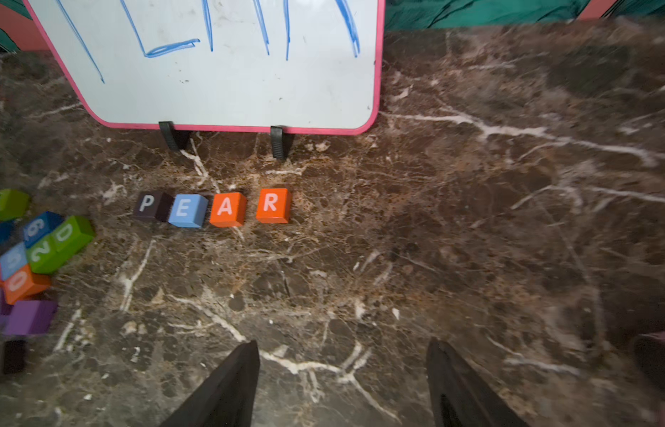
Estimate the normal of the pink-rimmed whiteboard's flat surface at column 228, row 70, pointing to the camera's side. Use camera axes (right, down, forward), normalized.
(-0.20, 0.57, -0.80)
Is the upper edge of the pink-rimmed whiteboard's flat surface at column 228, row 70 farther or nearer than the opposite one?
nearer
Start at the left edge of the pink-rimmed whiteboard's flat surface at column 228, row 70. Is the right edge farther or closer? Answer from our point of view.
closer
